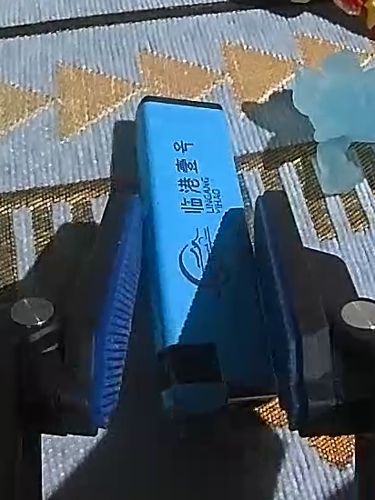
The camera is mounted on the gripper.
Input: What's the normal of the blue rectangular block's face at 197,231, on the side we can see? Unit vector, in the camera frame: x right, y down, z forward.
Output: (0.23, -0.39, -0.89)
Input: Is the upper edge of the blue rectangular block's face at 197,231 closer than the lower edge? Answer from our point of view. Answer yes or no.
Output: no
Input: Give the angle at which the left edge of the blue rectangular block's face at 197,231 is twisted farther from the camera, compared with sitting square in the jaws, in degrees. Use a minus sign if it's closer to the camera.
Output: -13
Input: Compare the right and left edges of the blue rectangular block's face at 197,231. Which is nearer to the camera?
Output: the left edge
